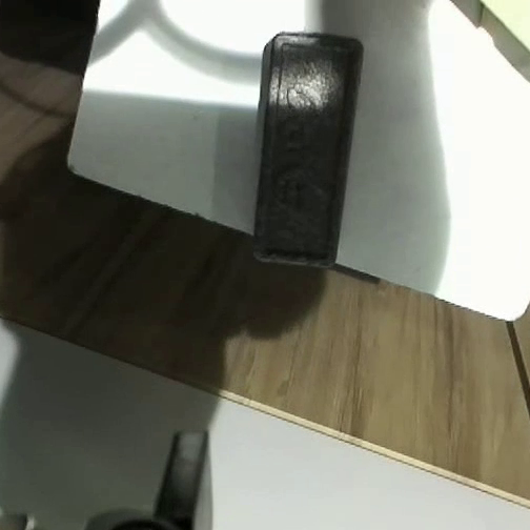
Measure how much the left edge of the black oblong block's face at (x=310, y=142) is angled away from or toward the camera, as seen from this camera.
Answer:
Away from the camera by 8°.
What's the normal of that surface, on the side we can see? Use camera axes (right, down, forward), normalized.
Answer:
x=-0.19, y=0.12, z=-0.97
